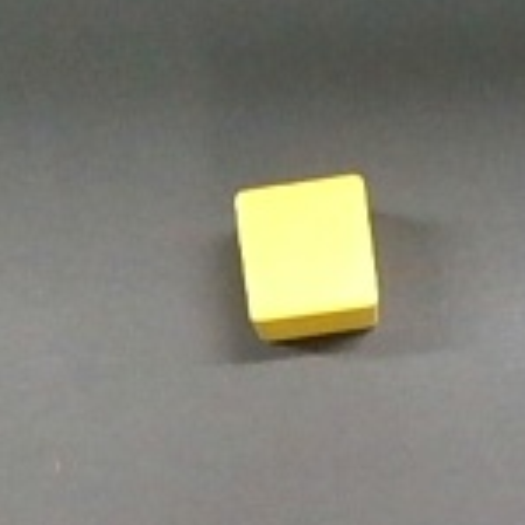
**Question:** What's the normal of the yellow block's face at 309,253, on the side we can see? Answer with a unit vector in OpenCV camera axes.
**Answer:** (-0.07, -0.22, -0.97)

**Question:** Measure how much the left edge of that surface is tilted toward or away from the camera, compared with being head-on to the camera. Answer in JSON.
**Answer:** {"direction": "away", "degrees": 2}

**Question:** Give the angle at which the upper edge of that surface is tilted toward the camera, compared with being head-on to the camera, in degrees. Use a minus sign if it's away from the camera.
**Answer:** -13

